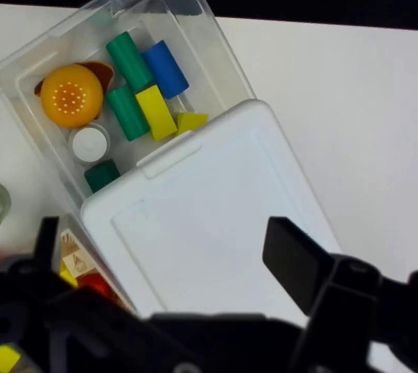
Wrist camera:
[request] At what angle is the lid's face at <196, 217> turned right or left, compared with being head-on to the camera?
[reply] right by 22 degrees
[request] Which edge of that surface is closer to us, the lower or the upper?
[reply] upper
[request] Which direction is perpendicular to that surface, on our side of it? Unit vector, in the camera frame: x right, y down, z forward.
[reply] [0.39, 0.14, -0.91]
